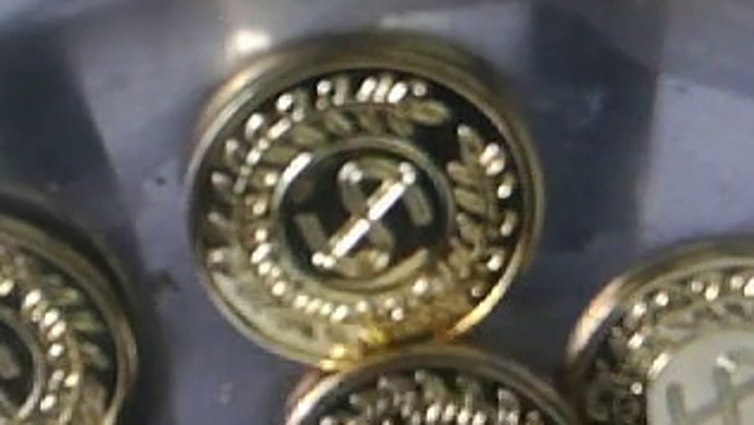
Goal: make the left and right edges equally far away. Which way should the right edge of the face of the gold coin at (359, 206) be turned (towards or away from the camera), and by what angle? Turn it 3° towards the camera.
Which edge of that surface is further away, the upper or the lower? Lower.
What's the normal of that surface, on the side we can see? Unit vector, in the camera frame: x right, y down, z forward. [0.06, 0.35, -0.93]
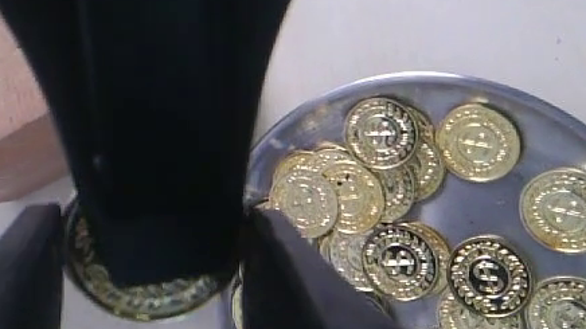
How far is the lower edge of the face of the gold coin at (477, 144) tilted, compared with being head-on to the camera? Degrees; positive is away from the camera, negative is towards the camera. 5
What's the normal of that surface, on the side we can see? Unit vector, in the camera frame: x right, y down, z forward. [-0.34, 0.11, -0.93]
